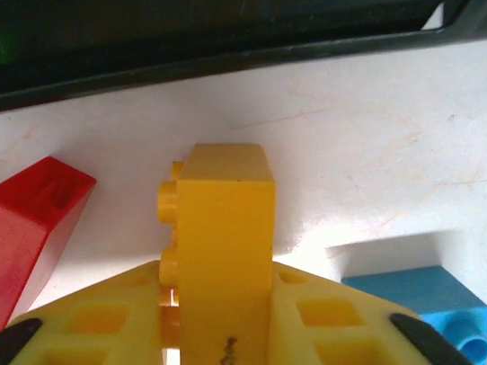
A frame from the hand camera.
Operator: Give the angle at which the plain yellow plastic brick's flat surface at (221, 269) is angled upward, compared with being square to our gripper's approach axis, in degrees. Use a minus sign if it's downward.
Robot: 16
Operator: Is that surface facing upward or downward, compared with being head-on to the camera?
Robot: downward
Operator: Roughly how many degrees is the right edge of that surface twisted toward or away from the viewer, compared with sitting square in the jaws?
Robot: 2° toward the viewer
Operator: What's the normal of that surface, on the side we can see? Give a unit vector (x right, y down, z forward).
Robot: x=0.04, y=0.25, z=-0.97
